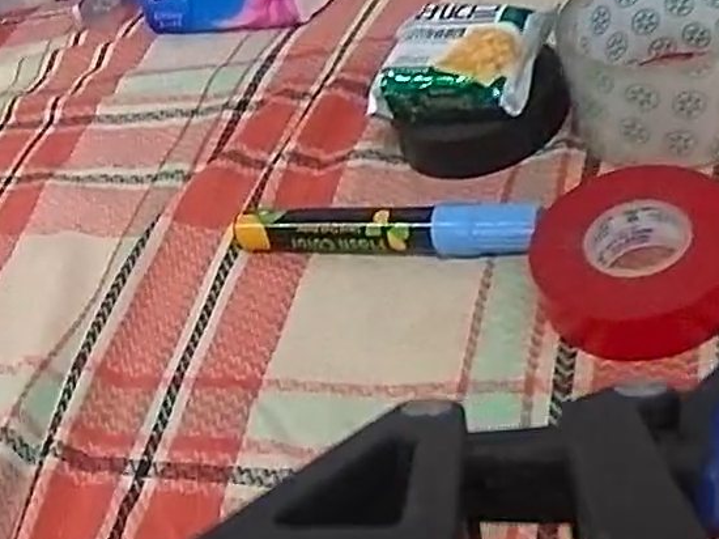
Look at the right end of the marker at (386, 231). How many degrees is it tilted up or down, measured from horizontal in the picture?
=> 0°.
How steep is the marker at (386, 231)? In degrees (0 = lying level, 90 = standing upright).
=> 1°.
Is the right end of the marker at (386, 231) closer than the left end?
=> Yep.
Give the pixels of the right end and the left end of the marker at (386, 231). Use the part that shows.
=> (542, 230) and (231, 230)
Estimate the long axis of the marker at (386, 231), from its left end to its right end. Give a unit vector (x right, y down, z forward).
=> (0.84, 0.00, -0.55)
